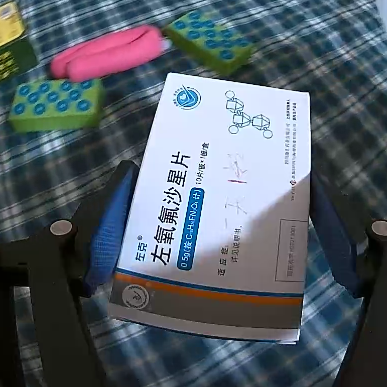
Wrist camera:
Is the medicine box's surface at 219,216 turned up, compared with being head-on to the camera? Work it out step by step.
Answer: Normal (right, down, forward): x=-0.02, y=-0.30, z=-0.95
Result: Yes.
